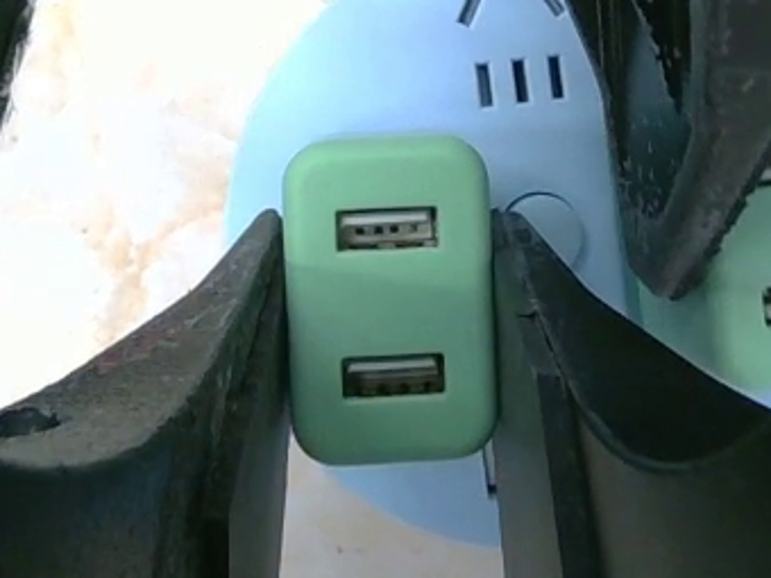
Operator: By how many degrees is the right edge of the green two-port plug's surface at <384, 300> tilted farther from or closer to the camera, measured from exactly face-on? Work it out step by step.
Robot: Normal (right, down, forward): (0.04, 0.16, -0.99)
Result: Farther from the camera by 2°
